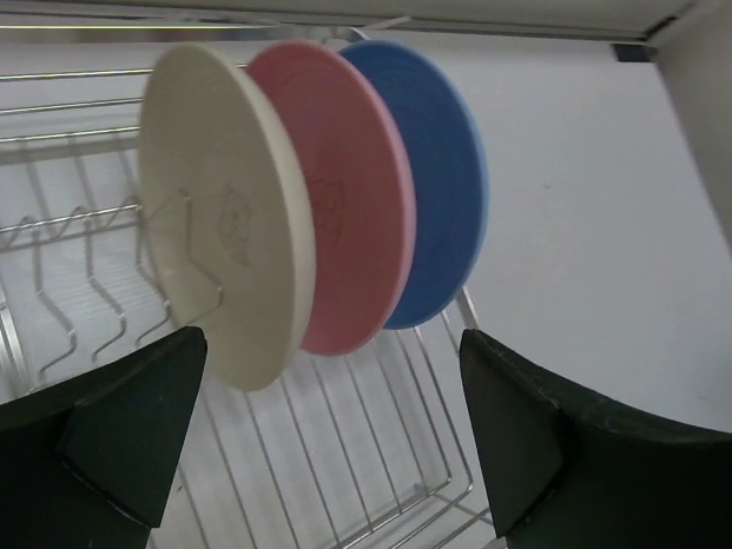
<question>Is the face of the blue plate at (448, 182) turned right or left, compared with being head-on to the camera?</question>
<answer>Left.</answer>
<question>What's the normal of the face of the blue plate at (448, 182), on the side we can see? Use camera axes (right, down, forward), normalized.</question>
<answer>[-0.83, 0.18, -0.53]</answer>
